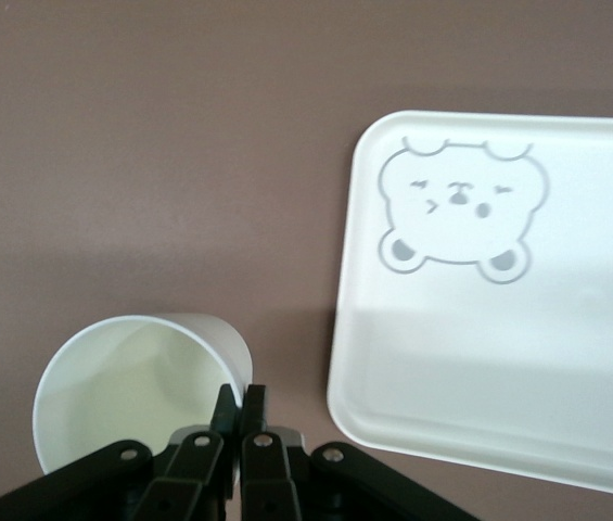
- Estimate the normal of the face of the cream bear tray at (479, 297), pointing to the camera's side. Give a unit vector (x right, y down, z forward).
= (-0.11, 0.01, -0.99)
